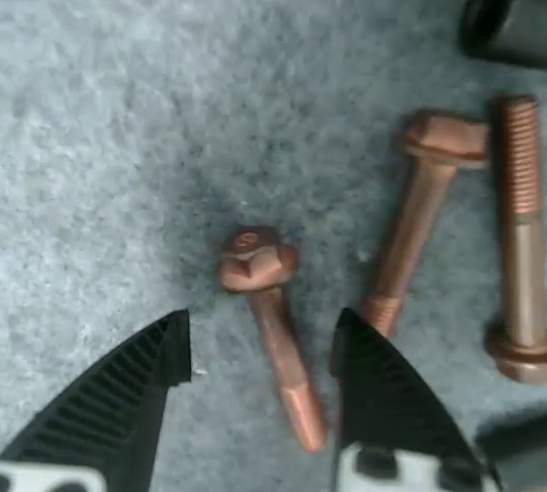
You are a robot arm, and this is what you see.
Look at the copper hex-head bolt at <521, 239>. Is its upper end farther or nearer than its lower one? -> nearer
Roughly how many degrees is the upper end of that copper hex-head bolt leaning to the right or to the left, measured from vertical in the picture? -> left by 1 degree
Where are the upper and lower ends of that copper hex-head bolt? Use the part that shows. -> <518, 96> and <523, 382>
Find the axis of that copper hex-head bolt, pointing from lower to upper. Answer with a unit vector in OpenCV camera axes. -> x=-0.17, y=-0.93, z=-0.32
